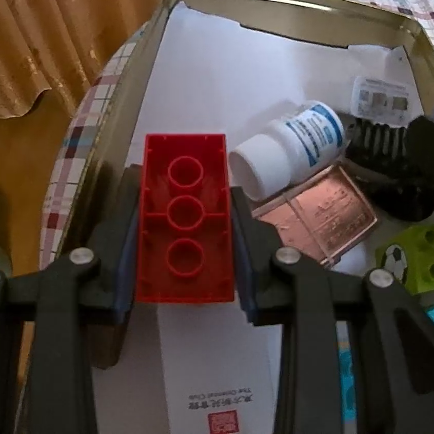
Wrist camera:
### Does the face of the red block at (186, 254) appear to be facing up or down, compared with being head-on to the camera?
Up

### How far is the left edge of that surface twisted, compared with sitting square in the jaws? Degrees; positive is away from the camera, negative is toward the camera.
1

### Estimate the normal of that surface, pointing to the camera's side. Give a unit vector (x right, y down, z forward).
[0.08, -0.30, -0.95]

